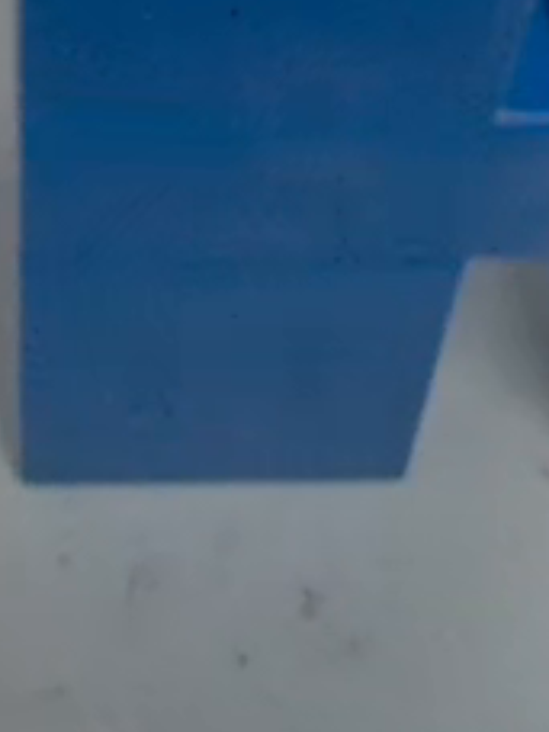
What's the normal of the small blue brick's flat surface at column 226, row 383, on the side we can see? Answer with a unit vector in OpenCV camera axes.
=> (0.02, 0.93, -0.37)
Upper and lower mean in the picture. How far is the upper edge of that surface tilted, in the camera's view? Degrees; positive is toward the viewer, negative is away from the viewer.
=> 68
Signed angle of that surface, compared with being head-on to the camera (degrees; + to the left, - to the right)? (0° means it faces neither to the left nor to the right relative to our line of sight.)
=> -1
